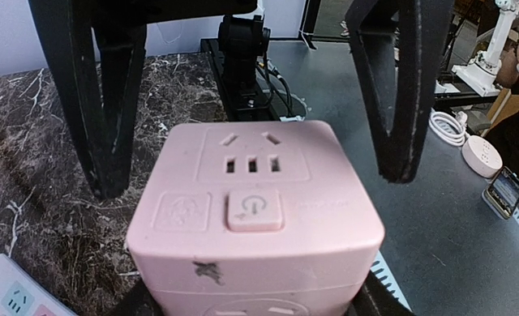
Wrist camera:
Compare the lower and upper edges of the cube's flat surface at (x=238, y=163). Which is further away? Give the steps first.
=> Normal (right, down, forward): (0.01, -0.80, -0.60)
Result: the upper edge
